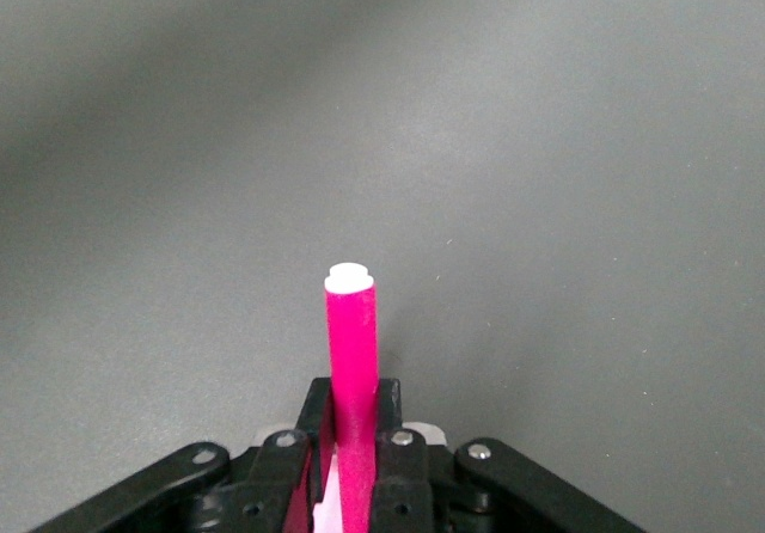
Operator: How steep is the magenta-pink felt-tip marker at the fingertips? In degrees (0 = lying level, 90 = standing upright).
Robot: 31°
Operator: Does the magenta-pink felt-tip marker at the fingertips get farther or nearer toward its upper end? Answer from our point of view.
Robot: Nearer
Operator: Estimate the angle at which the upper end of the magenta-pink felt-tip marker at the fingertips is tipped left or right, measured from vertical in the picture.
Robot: Left by 1°
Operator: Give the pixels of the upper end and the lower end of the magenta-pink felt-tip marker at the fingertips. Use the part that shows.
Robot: <351, 263> and <358, 532>
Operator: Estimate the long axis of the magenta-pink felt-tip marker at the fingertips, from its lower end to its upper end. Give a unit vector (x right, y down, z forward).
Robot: (-0.01, -0.98, -0.21)
